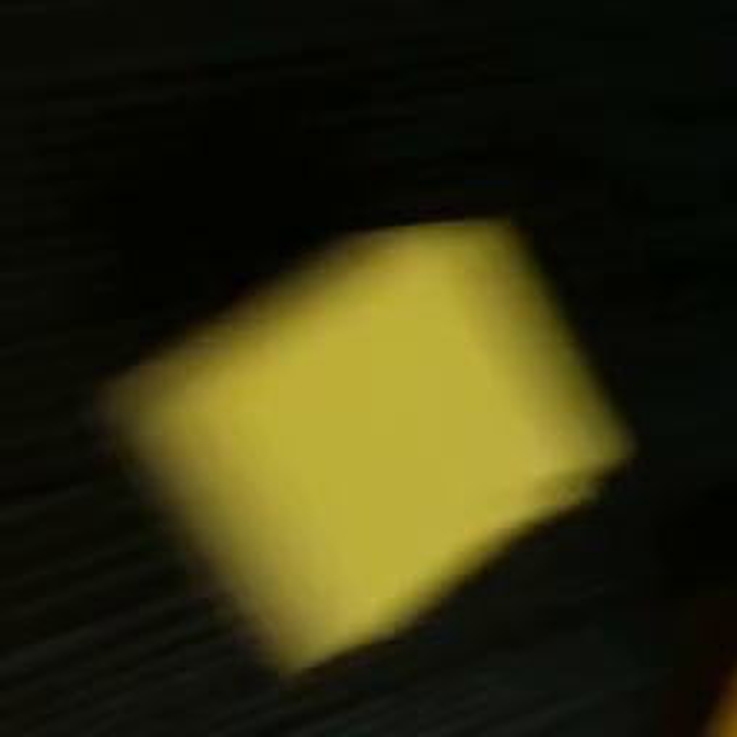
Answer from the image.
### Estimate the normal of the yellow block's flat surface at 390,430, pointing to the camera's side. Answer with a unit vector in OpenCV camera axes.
x=0.23, y=-0.02, z=-0.97

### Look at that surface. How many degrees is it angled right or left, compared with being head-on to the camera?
Right by 14 deg

